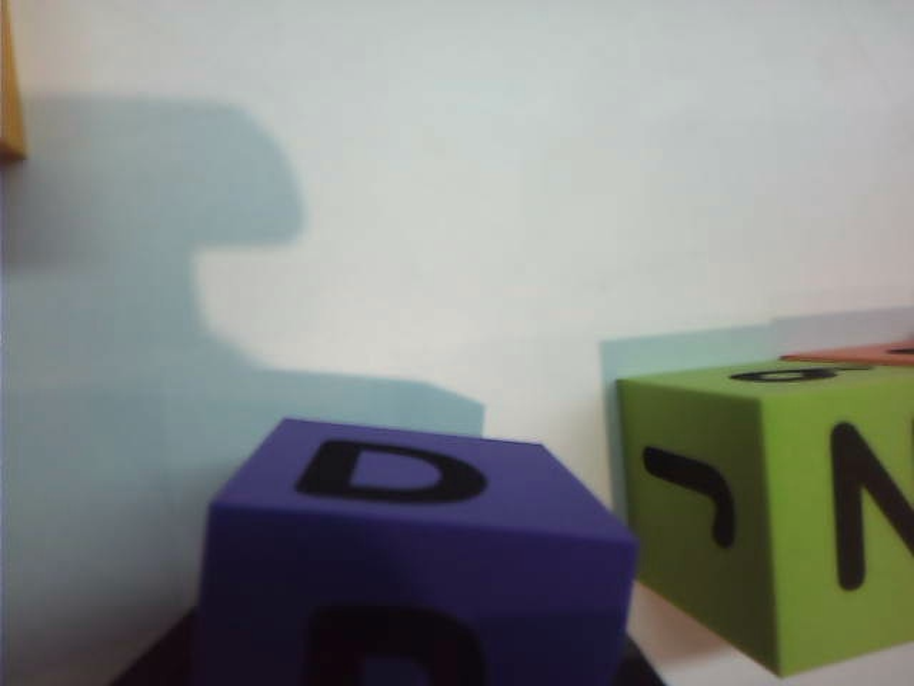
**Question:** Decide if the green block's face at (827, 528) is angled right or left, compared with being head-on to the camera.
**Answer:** Right.

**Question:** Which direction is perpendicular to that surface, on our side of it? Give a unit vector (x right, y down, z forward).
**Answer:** (0.26, 0.01, -0.97)

